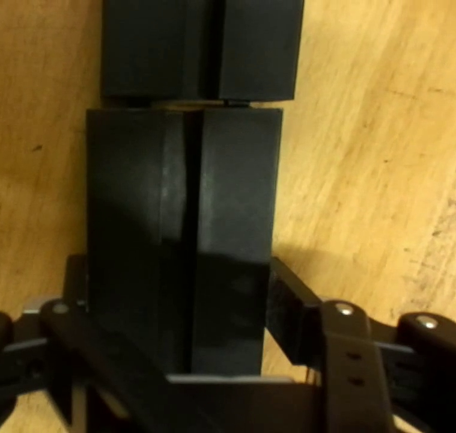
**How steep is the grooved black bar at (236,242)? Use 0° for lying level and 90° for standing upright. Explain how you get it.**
Ends: upper (247,108); lower (225,378)
Axis, lower to upper (right, down, forward): x=0.07, y=-0.97, z=-0.22
Up: x=0.34, y=0.19, z=-0.92
Result: 2°

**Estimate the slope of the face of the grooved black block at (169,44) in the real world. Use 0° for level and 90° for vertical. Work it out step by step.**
Normal (right, down, forward): x=0.25, y=0.21, z=-0.95
Up: x=0.34, y=0.19, z=-0.92
Result: 5°

